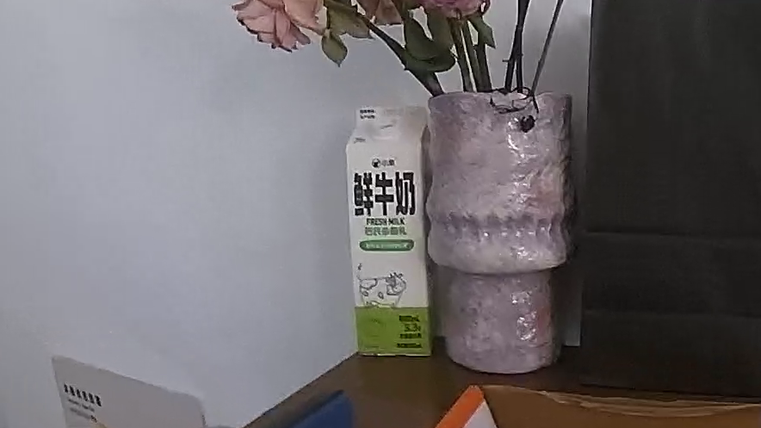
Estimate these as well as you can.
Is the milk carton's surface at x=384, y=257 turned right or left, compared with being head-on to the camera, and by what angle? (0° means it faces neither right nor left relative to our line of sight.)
Left by 15°.

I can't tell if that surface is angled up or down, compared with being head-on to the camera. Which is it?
Down.

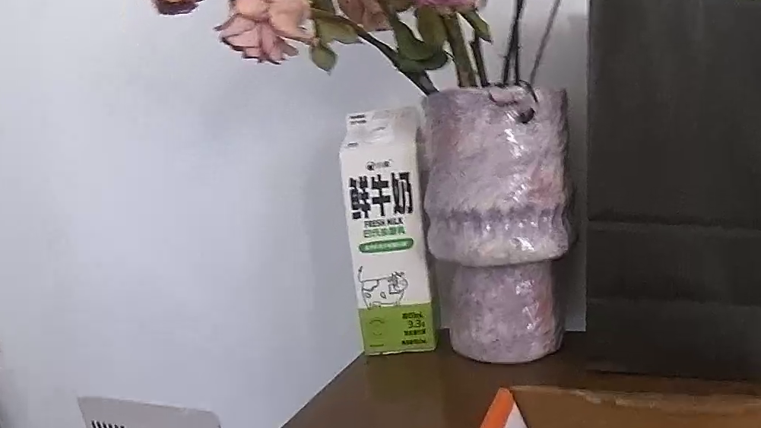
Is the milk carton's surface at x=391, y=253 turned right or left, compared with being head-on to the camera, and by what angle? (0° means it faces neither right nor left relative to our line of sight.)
Left by 11°.

